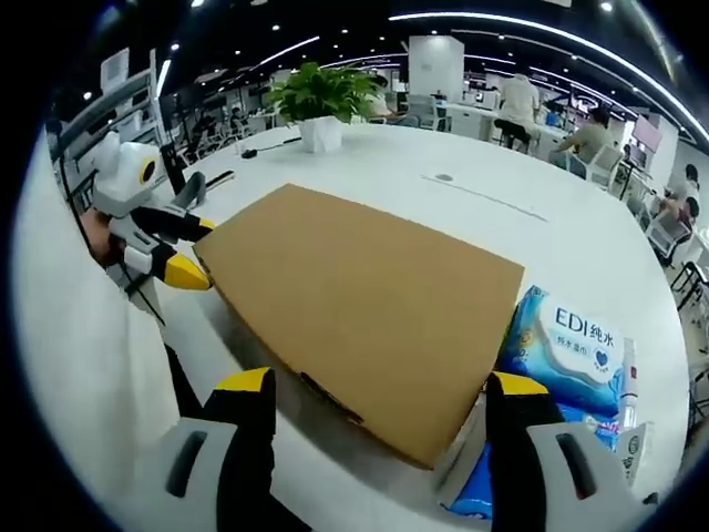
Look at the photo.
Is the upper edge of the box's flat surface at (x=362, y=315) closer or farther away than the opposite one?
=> Farther away
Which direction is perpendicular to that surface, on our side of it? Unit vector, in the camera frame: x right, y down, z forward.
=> [-0.12, -0.73, -0.67]
